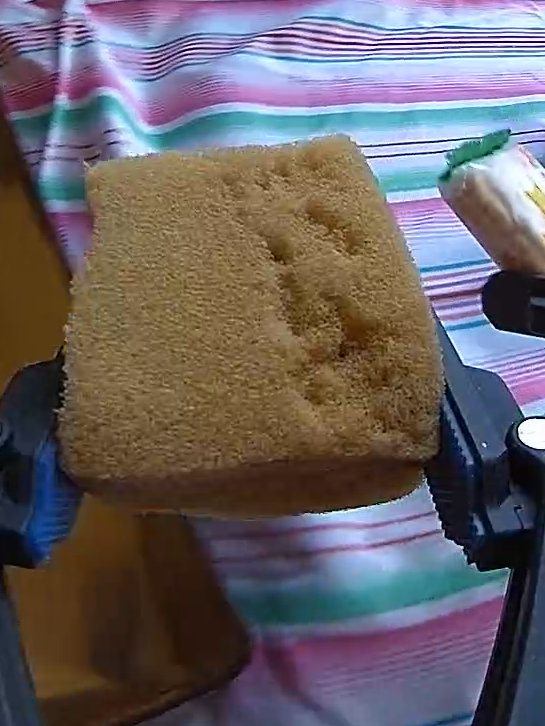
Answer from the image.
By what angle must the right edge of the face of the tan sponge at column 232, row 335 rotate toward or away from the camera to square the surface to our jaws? Turn it toward the camera by 1 degree.
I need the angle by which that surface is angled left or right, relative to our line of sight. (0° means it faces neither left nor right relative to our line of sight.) 0 degrees.
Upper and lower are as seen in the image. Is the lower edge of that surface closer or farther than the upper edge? Closer.
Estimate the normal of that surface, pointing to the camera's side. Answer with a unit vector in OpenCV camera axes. (0.05, -0.43, -0.90)
